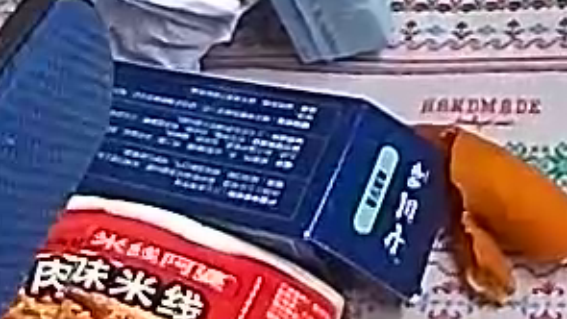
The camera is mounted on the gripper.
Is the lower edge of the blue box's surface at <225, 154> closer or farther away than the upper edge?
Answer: Closer
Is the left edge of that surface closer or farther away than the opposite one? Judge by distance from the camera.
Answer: Farther away
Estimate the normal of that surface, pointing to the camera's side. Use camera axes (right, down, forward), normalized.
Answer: [-0.22, -0.63, -0.75]
